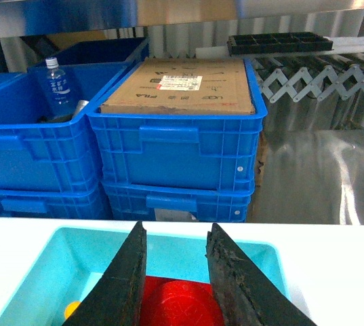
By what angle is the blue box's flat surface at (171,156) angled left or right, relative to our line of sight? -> Left by 9 degrees.
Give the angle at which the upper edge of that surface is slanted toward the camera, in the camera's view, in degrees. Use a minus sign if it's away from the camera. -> 33
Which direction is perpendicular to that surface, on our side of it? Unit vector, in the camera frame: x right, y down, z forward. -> [-0.10, 0.55, -0.83]
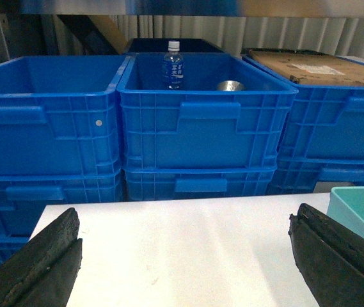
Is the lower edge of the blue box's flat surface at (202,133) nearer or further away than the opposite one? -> Further away.
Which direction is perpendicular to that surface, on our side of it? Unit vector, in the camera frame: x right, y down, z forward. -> [0.11, 0.52, -0.85]
